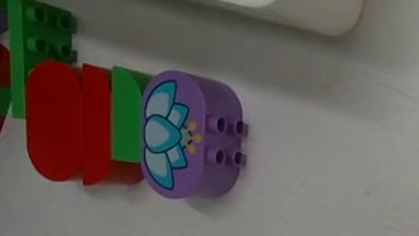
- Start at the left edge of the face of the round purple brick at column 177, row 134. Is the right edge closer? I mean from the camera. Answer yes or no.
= yes
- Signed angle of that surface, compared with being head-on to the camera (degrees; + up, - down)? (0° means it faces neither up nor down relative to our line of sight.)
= 4
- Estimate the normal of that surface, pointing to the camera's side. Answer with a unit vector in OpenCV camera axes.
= [-0.57, -0.08, -0.82]
